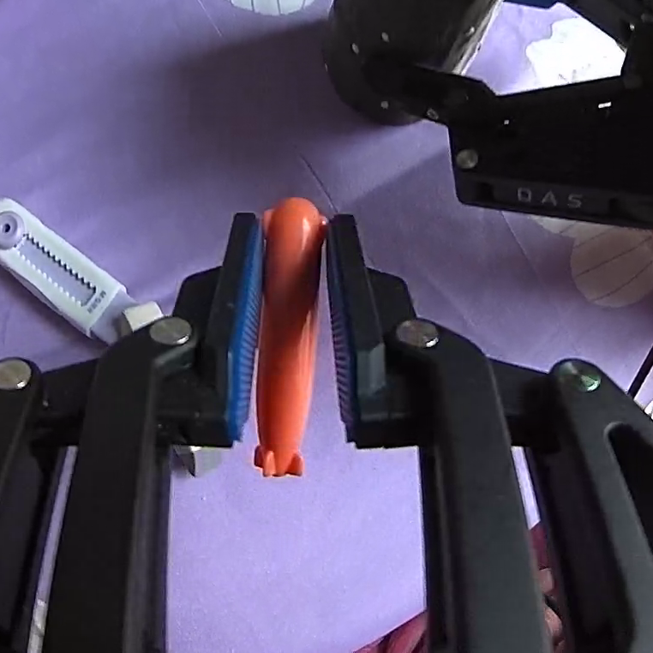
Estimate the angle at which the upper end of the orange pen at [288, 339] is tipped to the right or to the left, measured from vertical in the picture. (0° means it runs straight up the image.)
4 degrees to the right
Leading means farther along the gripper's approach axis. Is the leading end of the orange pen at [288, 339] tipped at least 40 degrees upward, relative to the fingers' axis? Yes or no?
yes
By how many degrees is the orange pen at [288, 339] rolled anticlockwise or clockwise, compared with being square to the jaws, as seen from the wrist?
4 degrees clockwise
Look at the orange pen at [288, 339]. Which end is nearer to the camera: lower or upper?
the upper end
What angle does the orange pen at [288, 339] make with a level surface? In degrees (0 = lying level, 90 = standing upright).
22 degrees
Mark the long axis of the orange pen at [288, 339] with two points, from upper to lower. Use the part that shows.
[298, 198] and [277, 477]
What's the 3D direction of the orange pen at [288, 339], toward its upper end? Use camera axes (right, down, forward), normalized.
(0.07, -0.97, -0.23)
